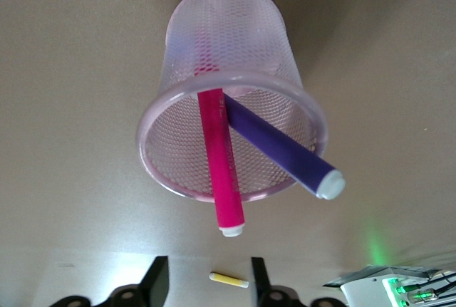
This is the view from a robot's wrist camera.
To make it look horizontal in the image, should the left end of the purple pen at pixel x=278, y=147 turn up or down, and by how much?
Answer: turn it down by 37 degrees
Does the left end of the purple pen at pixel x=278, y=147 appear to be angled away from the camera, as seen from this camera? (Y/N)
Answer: Y
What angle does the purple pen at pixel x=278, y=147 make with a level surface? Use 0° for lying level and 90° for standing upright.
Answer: 58 degrees
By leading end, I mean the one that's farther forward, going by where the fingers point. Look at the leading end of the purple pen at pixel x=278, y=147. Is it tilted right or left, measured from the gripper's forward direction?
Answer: left
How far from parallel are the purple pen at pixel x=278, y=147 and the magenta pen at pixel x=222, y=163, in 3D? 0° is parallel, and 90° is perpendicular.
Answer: 51 degrees
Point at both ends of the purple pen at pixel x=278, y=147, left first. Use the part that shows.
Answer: x=218, y=103 and x=339, y=194
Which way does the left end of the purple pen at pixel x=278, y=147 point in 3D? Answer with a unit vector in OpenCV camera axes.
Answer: [-0.49, -0.48, 0.73]
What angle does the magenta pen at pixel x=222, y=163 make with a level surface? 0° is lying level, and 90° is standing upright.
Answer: 56 degrees
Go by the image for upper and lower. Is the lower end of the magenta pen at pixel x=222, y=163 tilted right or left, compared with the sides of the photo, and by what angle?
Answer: right by 9 degrees
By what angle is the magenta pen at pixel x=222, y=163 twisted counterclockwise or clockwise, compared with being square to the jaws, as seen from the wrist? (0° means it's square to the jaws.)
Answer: counterclockwise by 8 degrees
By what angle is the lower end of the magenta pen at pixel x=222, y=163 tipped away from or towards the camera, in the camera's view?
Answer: towards the camera by 5 degrees
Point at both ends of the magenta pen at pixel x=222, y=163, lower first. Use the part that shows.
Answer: x=233, y=236 and x=210, y=90
